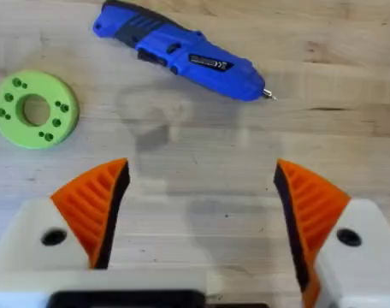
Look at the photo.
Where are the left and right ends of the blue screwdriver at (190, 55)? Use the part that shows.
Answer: (99, 7) and (273, 99)
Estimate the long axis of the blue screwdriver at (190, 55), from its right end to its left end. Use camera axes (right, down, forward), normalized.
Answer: (-0.89, -0.44, -0.11)
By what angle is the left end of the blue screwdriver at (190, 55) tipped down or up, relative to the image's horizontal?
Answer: 28° up.
